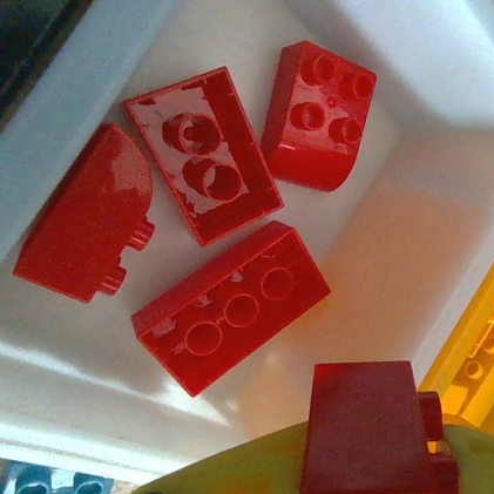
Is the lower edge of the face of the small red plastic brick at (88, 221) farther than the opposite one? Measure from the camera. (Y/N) Y
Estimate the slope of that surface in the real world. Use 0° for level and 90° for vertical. 5 degrees
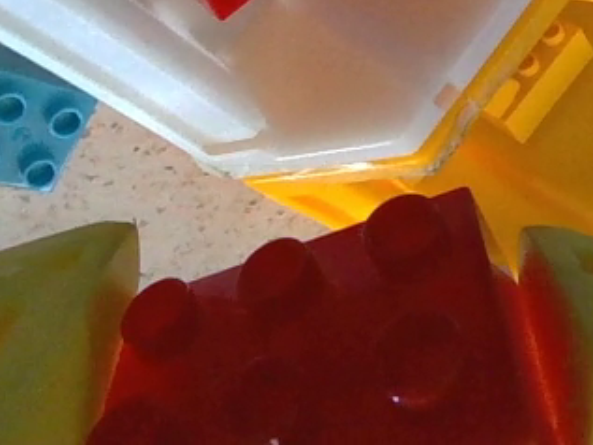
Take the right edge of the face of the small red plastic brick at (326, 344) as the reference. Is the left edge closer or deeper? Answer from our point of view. deeper
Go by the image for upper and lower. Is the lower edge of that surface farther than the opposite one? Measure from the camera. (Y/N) N
